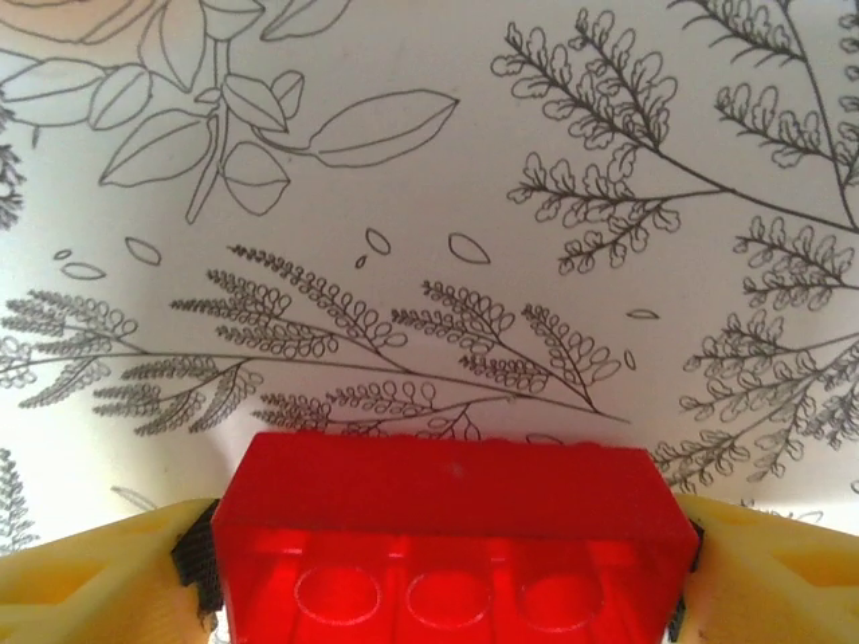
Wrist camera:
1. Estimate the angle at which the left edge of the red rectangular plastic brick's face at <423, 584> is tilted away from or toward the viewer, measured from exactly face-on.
0 deg
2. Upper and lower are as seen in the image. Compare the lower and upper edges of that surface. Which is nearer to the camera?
Upper
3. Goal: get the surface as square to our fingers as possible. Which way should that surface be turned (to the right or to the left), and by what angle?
0 deg
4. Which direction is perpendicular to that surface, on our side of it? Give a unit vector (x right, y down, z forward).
(0.00, 0.32, -0.95)
